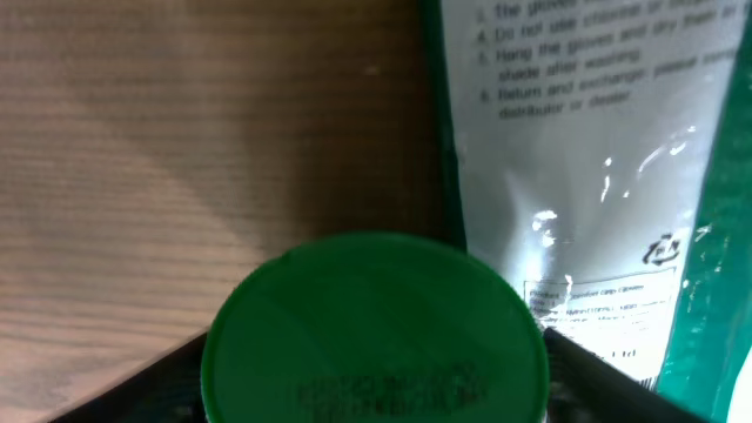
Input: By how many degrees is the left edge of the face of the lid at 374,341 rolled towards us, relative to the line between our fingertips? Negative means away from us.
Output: 2
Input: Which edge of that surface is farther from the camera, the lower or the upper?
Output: Upper
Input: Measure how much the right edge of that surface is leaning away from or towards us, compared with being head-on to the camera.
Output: 2° away
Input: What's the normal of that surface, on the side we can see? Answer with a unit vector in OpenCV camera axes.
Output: x=0.03, y=-0.59, z=-0.81
